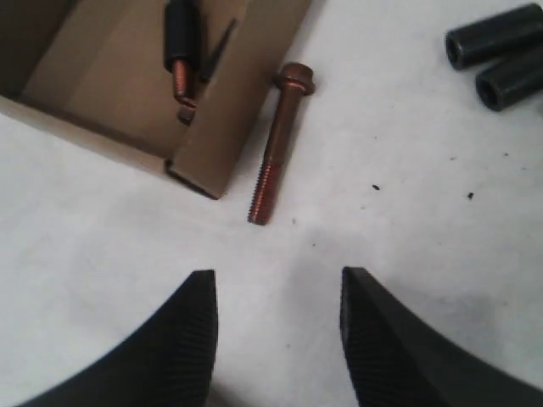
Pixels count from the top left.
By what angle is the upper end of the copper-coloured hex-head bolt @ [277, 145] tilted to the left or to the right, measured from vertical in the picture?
right by 14°
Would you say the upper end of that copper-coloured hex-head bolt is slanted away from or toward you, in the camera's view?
away
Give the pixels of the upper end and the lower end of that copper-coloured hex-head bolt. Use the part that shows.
[299, 63] and [257, 224]
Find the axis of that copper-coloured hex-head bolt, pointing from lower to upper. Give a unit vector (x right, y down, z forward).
[0.25, -0.96, 0.11]
